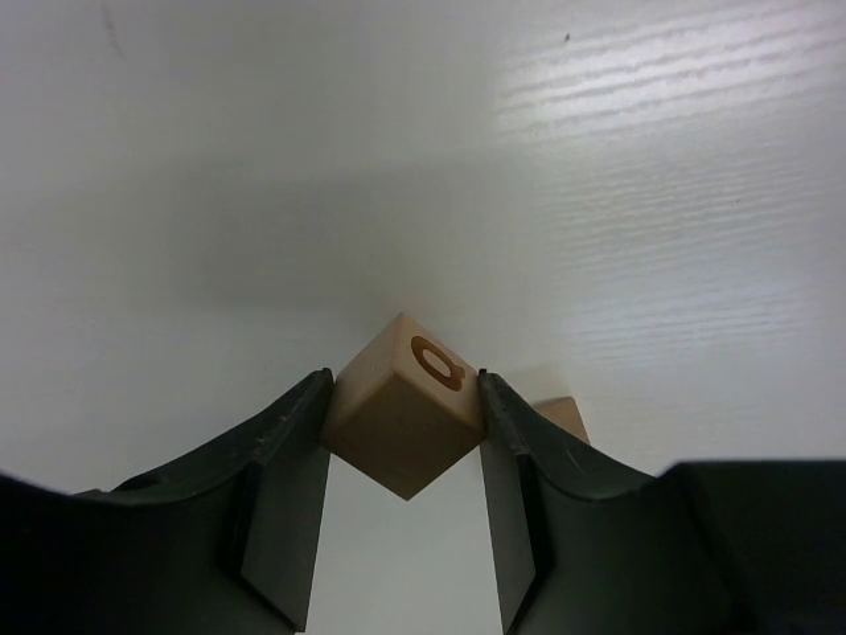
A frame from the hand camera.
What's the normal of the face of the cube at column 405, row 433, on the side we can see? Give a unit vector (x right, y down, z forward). [-0.05, 0.51, -0.86]
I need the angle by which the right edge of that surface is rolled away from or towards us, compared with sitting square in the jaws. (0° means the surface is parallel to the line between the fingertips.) 3° towards.
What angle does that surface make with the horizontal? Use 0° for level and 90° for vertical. 7°.
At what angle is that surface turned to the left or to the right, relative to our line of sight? 6° left.
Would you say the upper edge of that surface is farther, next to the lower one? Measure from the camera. Nope.
